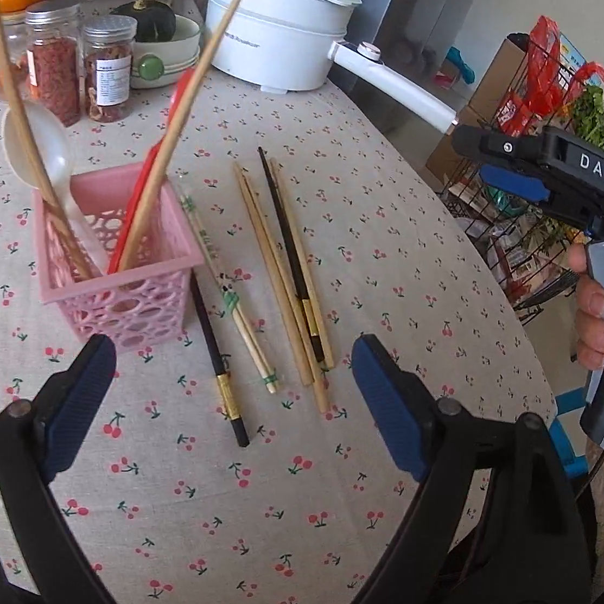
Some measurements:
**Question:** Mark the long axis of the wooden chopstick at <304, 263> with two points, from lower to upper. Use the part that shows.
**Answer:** <331, 369> and <272, 158>

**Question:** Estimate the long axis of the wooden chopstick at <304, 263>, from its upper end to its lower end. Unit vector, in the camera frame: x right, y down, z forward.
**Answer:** x=0.22, y=0.88, z=-0.42

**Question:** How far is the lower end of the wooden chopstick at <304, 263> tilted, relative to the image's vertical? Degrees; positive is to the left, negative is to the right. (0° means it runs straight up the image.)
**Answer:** -16

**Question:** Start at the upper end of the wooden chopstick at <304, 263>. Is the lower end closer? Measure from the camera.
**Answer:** Yes.

